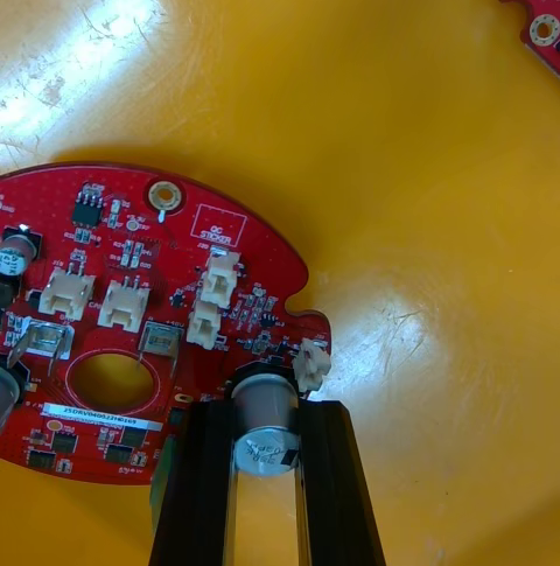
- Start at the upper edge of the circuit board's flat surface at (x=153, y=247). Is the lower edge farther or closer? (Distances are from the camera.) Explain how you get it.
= Normal (right, down, forward): [0.13, 0.52, -0.84]
Result: Farther
